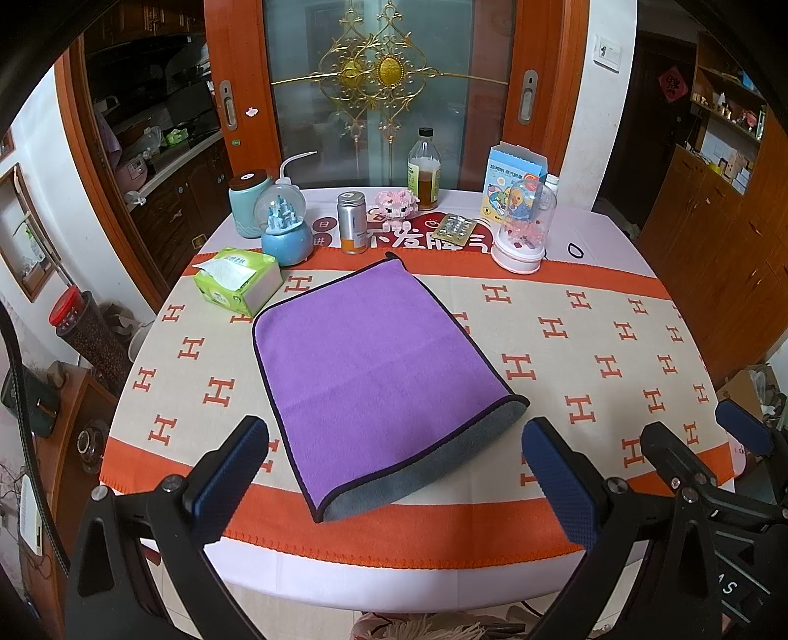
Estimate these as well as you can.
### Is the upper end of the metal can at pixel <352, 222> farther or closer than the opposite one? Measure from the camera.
Closer.

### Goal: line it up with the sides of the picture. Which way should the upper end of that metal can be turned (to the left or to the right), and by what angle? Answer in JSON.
{"turn": "right", "degrees": 3}

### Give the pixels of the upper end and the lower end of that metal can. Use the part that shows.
<350, 191> and <354, 254>

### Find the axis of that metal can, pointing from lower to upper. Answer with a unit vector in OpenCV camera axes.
x=0.02, y=-0.75, z=-0.66

